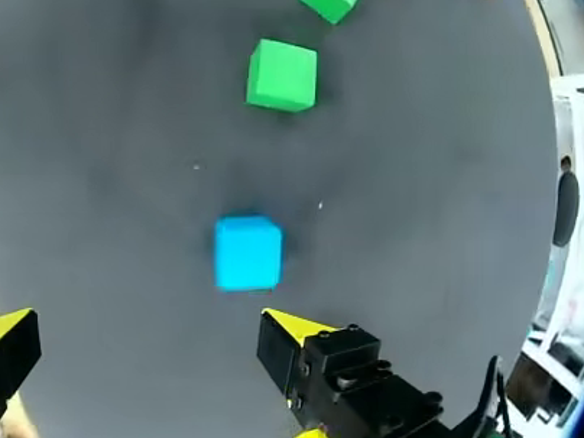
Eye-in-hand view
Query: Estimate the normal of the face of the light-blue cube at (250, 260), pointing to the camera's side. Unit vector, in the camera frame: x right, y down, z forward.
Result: (0.33, 0.16, -0.93)
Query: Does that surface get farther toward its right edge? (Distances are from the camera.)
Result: yes
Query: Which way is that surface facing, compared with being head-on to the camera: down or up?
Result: down
